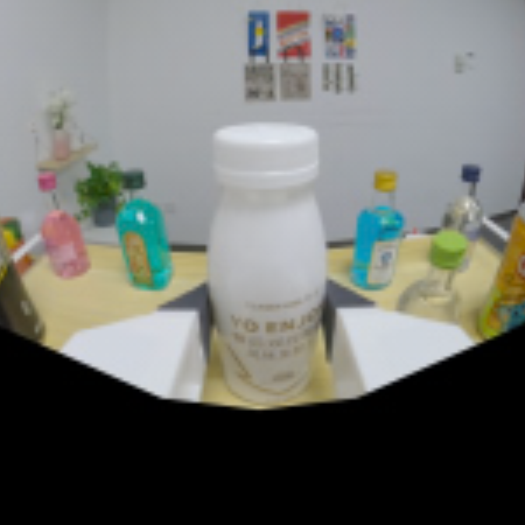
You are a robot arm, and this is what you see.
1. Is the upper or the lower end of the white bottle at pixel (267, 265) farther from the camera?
the lower end
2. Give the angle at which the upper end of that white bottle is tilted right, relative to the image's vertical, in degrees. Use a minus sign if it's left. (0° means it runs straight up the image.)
-2
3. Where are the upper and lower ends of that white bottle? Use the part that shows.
(261, 124) and (272, 401)
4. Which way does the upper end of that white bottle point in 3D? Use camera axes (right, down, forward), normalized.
x=-0.04, y=-0.88, z=-0.48
